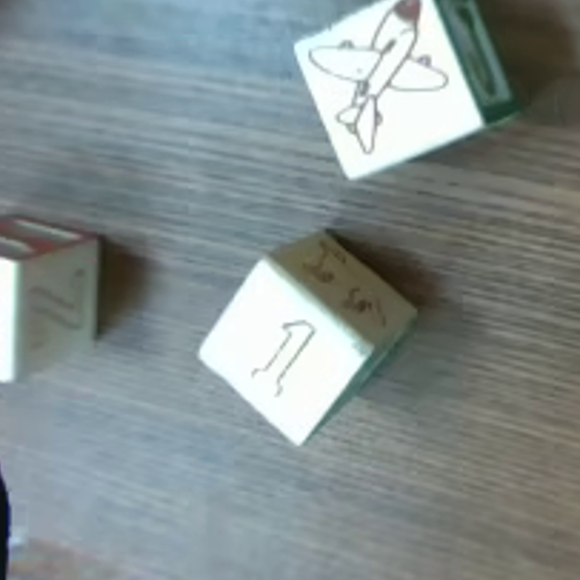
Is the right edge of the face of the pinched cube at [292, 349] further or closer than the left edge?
closer

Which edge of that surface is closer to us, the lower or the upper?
upper

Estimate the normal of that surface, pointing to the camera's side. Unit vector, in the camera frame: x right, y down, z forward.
(-0.47, 0.24, -0.85)

